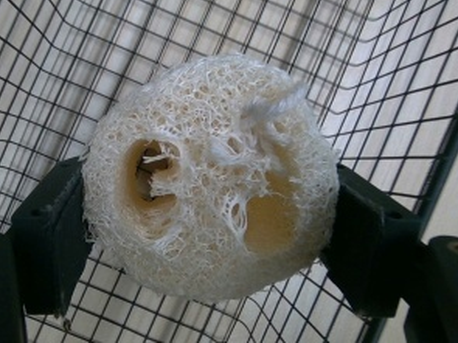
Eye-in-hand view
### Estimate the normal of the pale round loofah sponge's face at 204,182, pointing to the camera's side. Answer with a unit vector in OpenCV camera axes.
x=0.14, y=0.09, z=-0.99

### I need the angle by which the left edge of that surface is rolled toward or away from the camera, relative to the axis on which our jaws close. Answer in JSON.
{"direction": "away", "degrees": 2}

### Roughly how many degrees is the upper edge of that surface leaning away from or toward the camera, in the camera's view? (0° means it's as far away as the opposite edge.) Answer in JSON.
{"direction": "toward", "degrees": 7}

